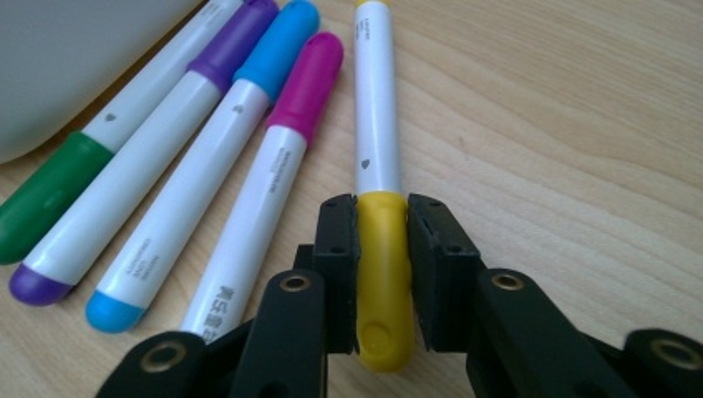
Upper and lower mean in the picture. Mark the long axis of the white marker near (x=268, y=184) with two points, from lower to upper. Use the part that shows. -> (x=204, y=341) and (x=330, y=33)
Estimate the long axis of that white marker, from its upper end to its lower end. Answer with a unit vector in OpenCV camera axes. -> [-0.29, 0.90, -0.34]
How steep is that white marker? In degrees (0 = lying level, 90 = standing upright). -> 2°
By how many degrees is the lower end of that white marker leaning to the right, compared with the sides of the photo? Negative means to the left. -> -22
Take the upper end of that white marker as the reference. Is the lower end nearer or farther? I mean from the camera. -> Nearer
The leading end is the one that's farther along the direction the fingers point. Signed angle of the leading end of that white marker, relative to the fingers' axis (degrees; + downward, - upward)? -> -52
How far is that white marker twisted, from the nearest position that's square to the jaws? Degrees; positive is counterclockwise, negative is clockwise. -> -20
